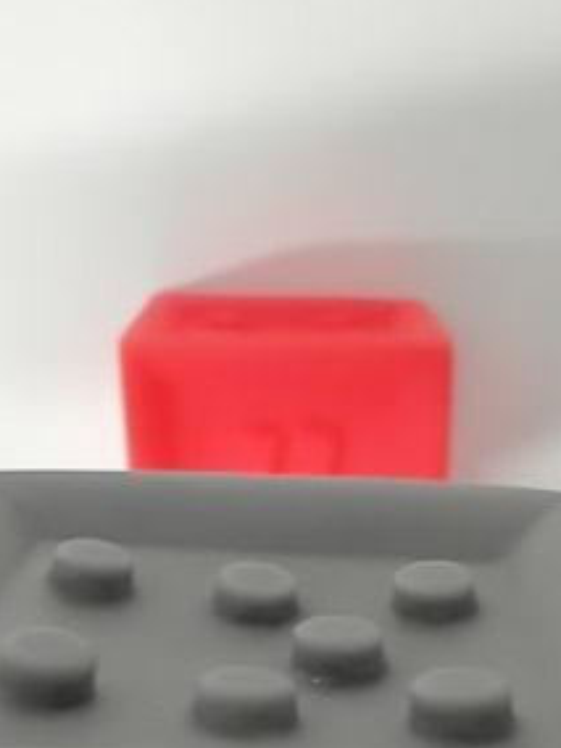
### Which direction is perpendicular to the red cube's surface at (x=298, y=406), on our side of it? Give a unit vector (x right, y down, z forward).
(-0.03, 0.24, -0.97)

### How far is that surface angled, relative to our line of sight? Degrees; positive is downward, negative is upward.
15

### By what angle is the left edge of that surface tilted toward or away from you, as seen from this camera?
1 degree away.

